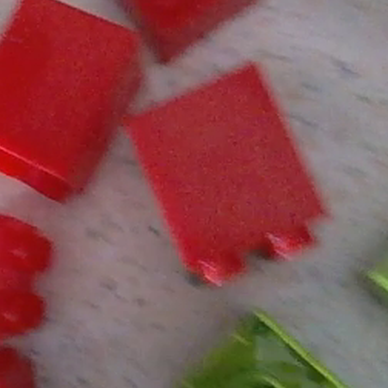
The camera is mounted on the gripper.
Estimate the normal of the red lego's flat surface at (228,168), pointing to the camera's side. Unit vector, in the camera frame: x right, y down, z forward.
x=0.01, y=-0.15, z=-0.99

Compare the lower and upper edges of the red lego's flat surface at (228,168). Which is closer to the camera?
The lower edge

